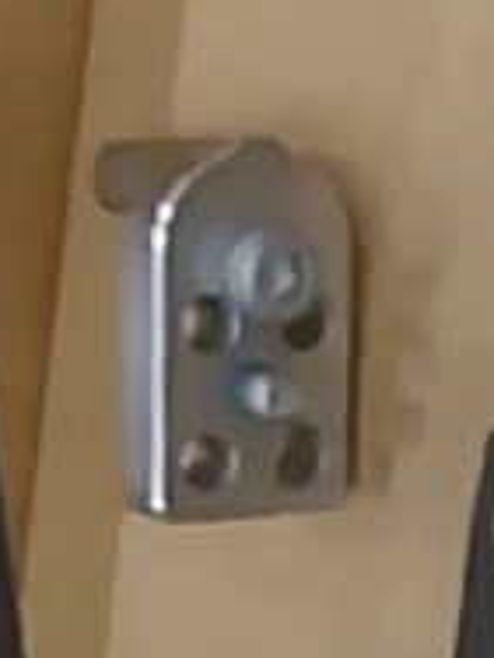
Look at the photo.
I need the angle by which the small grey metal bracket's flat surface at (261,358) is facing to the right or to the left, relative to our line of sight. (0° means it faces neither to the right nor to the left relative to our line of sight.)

13 deg right.

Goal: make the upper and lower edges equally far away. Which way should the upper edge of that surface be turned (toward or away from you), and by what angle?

Turn it 6 deg away from me.

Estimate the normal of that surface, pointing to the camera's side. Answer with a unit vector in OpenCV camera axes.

[0.22, 0.08, -0.97]

